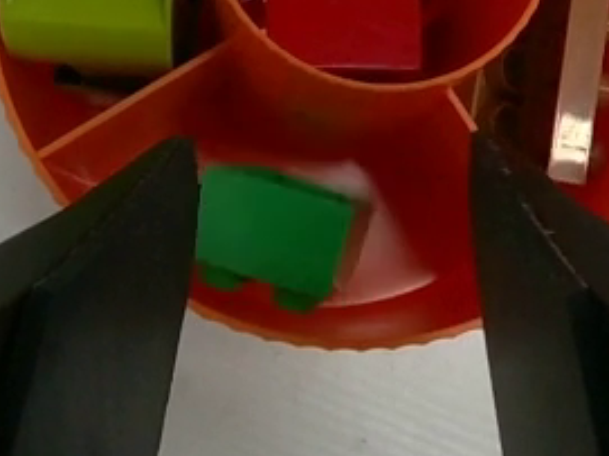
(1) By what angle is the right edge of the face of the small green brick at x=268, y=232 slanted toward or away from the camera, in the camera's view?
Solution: 1° away from the camera.
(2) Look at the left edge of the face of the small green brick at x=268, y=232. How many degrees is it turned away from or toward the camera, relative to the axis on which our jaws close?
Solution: 8° toward the camera.
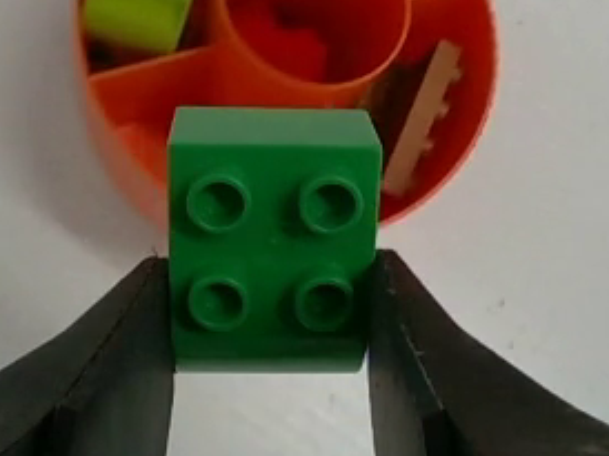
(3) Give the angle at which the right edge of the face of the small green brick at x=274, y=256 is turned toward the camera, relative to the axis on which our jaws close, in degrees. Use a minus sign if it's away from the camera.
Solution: -5
